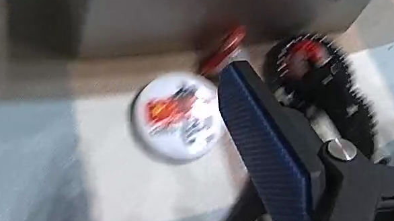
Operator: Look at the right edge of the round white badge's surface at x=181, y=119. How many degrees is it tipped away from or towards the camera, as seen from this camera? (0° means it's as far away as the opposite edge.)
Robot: away from the camera by 23 deg
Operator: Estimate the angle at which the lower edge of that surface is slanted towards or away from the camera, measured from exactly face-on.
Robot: towards the camera by 15 deg
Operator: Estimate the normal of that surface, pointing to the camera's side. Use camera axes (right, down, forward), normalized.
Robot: [0.41, -0.26, -0.88]
